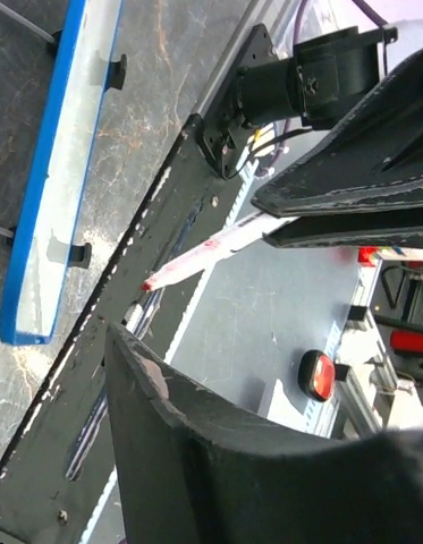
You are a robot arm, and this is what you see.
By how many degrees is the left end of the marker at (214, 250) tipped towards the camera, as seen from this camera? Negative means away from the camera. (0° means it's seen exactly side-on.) 14
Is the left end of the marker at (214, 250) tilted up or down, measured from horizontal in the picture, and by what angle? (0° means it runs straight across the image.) Down by 29°
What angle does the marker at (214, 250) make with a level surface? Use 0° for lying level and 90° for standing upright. 36°
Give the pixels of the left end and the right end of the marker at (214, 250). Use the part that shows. (143, 289) and (292, 207)
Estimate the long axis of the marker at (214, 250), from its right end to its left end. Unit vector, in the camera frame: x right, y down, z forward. [-0.84, 0.49, -0.21]
